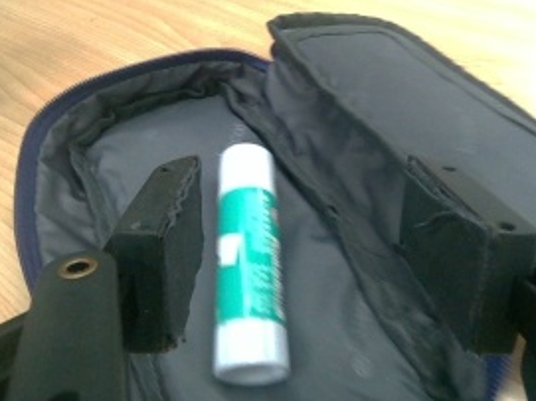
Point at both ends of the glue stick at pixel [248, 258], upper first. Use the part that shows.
[247, 144] and [249, 385]
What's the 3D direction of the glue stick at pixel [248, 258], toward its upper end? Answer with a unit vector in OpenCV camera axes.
[-0.04, -0.81, 0.59]
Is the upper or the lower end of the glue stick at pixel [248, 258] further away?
The upper end.
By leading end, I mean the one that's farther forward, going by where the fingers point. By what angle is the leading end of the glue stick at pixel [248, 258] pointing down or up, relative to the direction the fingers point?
31 deg up.
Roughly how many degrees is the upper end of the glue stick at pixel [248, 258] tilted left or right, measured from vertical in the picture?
0 deg.
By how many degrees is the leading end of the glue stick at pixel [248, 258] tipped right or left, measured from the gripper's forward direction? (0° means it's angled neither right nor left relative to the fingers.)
2 deg left.
